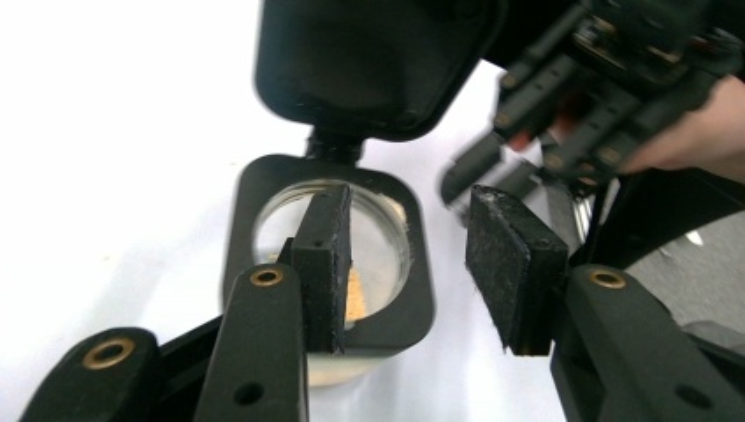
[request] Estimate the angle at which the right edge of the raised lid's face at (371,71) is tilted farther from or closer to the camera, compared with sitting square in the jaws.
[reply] farther by 3°
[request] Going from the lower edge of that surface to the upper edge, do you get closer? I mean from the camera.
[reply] yes
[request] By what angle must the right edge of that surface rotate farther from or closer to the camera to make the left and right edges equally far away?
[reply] turn it closer to the camera by 3°
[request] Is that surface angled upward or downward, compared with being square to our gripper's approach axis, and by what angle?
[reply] down by 39°
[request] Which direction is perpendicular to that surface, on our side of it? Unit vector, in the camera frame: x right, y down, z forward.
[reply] x=0.05, y=0.83, z=-0.56
